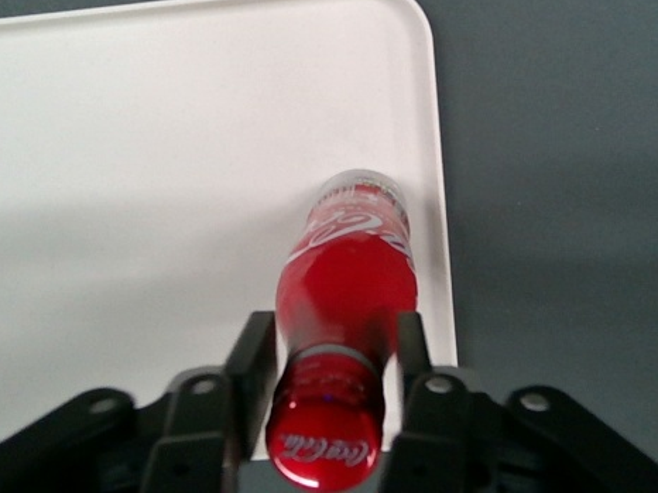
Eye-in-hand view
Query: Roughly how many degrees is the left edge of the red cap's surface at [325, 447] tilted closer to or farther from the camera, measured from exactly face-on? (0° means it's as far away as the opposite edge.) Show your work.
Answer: Normal (right, down, forward): (-0.08, 0.24, -0.97)
Result: 5° farther.
